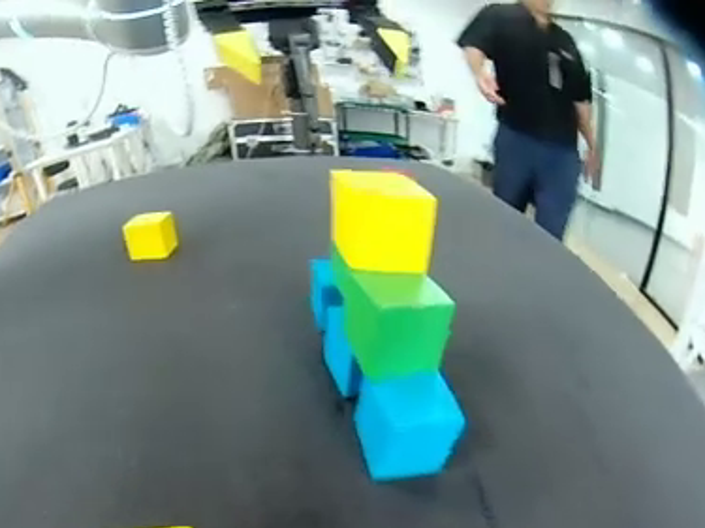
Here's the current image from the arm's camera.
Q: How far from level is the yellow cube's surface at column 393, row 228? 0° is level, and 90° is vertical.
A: 88°.
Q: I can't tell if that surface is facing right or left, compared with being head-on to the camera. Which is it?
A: Right.
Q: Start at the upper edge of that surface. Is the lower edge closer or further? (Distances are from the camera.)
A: Further.
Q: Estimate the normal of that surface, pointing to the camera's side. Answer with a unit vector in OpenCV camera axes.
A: [0.19, 0.39, -0.90]
